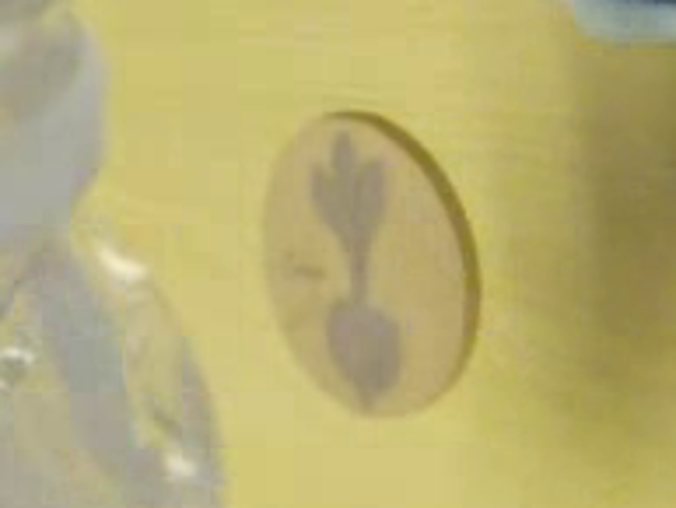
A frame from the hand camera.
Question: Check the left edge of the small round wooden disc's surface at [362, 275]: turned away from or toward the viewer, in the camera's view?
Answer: Away.

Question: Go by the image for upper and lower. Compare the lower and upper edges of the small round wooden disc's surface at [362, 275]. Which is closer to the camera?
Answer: Upper.

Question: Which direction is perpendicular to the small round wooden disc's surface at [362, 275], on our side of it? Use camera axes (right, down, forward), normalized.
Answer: [-0.82, 0.10, -0.56]

